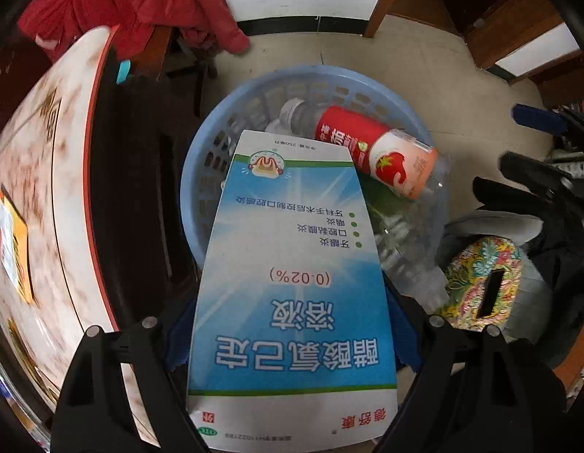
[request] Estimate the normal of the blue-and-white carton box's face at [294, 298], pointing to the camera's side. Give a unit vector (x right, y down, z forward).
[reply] (0.17, -0.59, -0.79)
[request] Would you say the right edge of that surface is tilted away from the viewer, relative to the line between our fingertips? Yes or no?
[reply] yes
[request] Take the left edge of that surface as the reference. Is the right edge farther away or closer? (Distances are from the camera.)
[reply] farther away
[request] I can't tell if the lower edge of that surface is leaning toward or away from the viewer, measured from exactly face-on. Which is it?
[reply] toward the viewer
